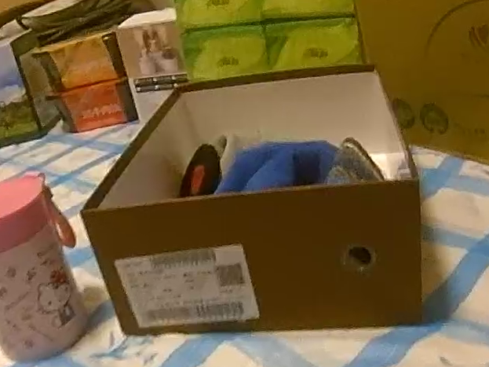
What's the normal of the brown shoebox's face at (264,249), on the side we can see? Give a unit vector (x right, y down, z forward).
x=-0.12, y=0.41, z=-0.90
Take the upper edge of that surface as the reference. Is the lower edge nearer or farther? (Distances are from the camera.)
farther
